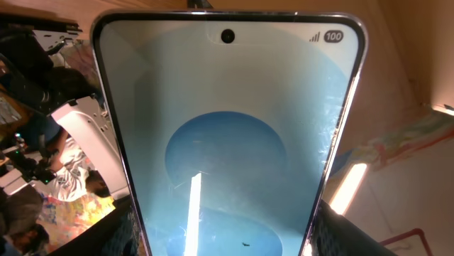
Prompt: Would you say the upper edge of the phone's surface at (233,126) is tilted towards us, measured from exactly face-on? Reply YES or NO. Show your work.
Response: Normal (right, down, forward): (-0.04, 0.44, -0.90)
Result: YES

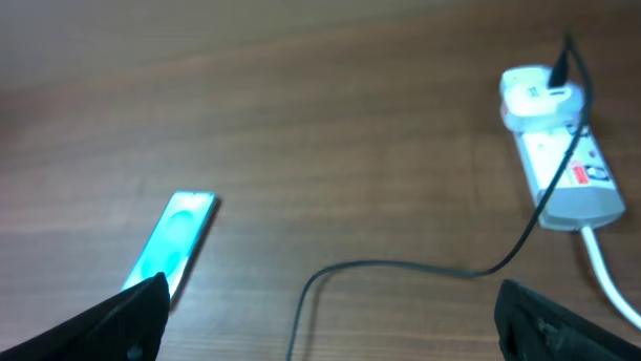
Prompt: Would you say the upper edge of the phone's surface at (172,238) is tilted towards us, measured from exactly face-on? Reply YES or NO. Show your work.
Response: Normal (right, down, forward): (-0.29, -0.56, -0.78)
Result: NO

